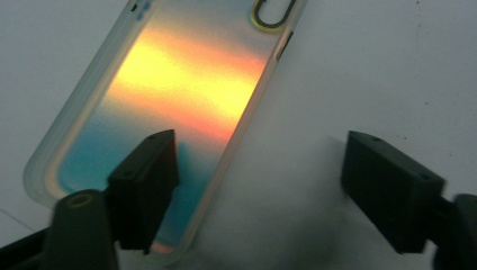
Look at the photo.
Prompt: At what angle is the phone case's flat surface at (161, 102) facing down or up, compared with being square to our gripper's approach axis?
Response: 28 deg up

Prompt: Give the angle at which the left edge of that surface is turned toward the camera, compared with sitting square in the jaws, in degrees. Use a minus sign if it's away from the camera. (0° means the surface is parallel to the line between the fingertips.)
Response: -3

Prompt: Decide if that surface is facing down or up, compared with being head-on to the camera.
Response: up

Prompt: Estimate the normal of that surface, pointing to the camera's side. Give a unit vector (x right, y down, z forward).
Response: [-0.03, -0.17, -0.99]

